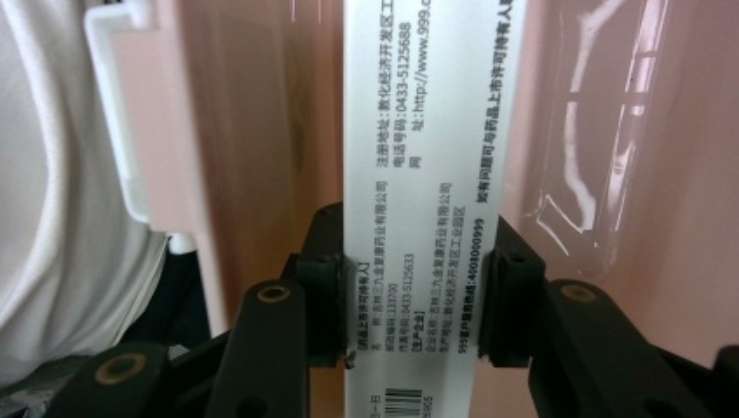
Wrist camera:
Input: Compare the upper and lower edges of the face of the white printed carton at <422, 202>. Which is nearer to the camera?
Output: Upper.
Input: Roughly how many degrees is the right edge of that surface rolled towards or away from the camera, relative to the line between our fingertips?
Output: 1° towards.
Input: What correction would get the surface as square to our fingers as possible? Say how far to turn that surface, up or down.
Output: Turn it 1° up.
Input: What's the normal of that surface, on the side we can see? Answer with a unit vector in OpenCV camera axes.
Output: (-0.02, 0.31, -0.95)
